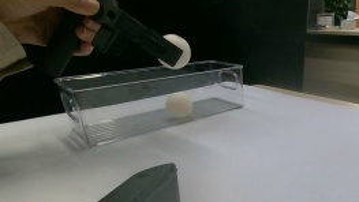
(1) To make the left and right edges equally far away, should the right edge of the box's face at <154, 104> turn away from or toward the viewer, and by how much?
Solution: Turn it toward the viewer by 24°.
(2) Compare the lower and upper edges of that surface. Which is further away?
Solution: Lower.
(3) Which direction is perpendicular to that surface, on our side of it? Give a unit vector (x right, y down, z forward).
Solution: (0.46, 0.19, -0.87)
